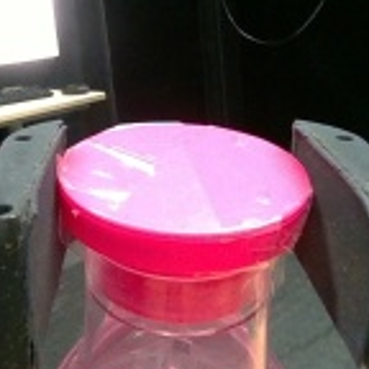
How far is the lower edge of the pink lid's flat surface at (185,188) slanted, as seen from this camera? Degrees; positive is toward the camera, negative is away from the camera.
63
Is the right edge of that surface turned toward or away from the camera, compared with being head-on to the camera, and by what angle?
away by 6 deg
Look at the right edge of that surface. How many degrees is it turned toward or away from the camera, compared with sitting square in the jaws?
0 deg
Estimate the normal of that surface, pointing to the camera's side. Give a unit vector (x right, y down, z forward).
(0.05, -0.89, -0.45)
